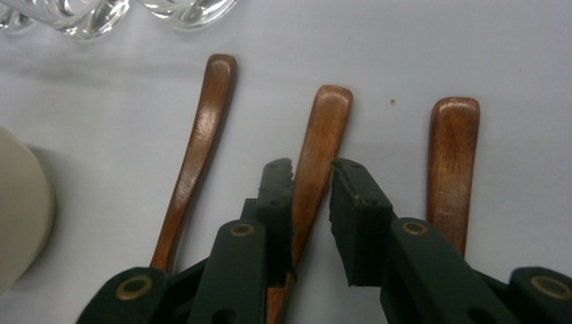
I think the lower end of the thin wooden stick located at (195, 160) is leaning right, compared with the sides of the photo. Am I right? No
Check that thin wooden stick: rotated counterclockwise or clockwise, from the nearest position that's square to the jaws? Clockwise
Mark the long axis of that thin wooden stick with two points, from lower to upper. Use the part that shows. (158, 270) and (231, 56)
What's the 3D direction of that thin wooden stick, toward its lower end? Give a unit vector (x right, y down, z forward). [-0.29, 0.95, -0.11]
